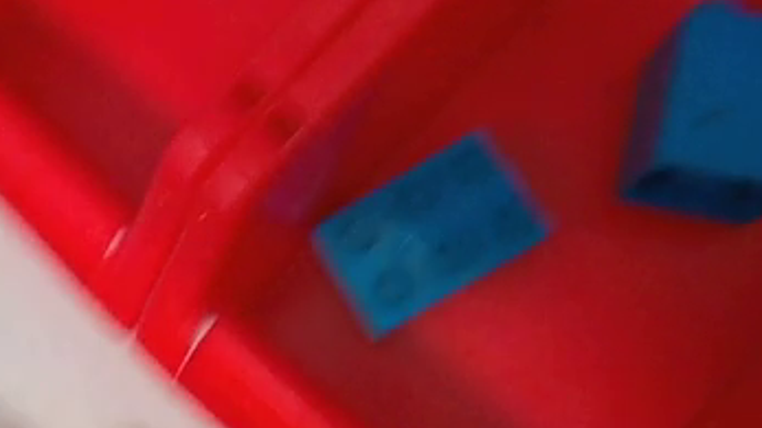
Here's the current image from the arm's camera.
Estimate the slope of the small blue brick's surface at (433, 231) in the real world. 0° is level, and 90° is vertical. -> 2°.
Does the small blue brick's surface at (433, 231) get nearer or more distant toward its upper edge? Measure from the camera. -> More distant.
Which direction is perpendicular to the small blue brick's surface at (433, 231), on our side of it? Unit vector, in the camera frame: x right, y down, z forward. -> x=0.03, y=-0.27, z=-0.96
